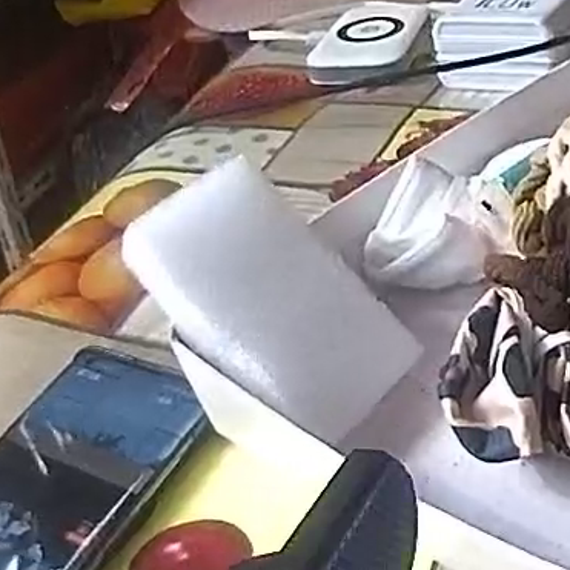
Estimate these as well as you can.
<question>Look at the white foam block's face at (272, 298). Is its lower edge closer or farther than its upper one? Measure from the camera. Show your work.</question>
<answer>Normal (right, down, forward): x=0.22, y=-0.35, z=-0.91
Result: closer</answer>
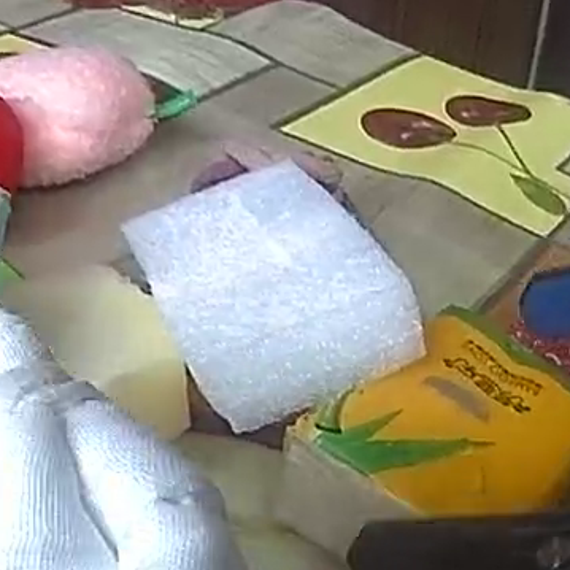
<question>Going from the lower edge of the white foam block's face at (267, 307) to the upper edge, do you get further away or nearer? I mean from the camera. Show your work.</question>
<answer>Normal (right, down, forward): x=-0.05, y=-0.68, z=-0.73
Result: further away</answer>
